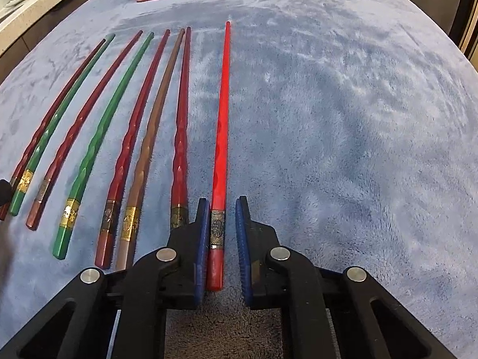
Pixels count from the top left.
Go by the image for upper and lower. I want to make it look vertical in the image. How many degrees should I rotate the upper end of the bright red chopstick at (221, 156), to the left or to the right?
Turn it left by 3 deg
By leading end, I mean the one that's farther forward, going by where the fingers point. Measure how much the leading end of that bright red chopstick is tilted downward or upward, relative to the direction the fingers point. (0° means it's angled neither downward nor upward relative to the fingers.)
Up by 38 deg
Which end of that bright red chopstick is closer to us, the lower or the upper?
Lower
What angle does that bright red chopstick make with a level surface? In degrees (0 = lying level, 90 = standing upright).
1 deg
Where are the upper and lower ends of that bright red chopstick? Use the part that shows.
(228, 21) and (214, 291)
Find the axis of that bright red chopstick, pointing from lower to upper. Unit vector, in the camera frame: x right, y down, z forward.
(0.00, -0.87, 0.49)
